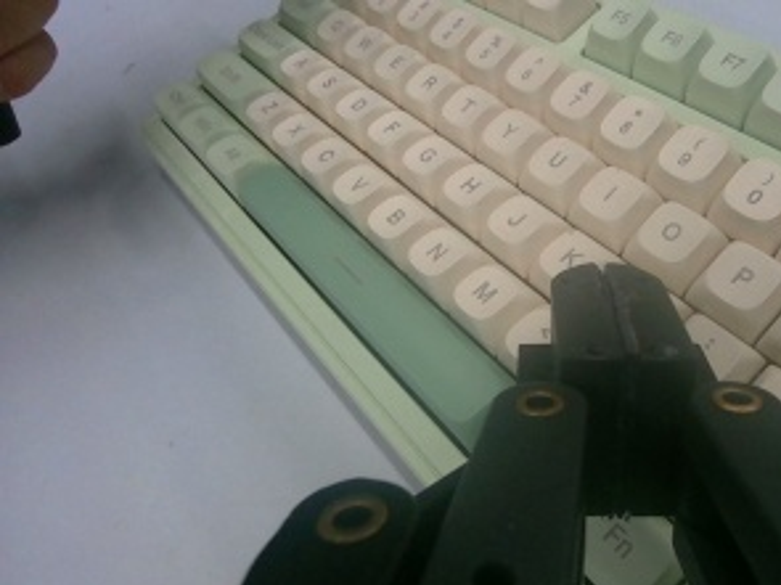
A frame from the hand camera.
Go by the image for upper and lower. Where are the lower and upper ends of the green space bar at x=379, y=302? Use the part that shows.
x=495, y=420 and x=249, y=169
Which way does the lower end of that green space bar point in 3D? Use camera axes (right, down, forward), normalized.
x=0.52, y=0.54, z=-0.66
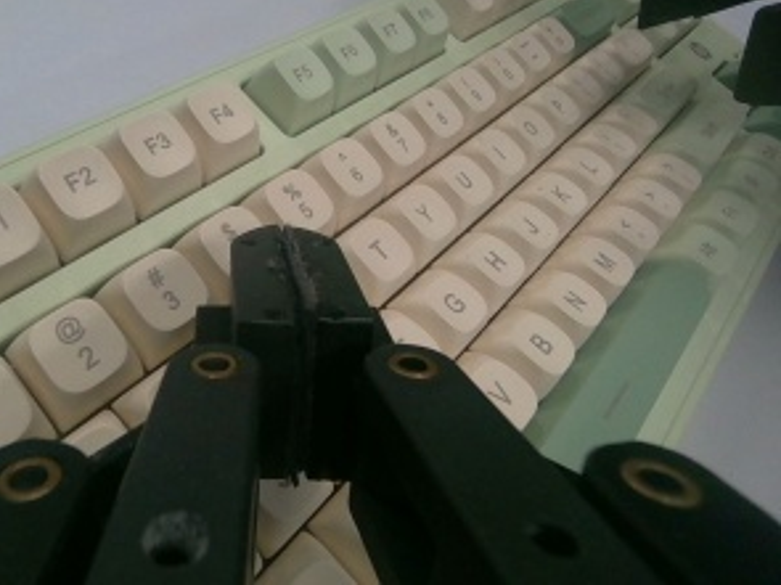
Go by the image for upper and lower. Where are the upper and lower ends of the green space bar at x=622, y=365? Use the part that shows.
x=696, y=263 and x=553, y=460
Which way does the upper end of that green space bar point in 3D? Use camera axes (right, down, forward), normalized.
x=0.57, y=-0.48, z=0.66
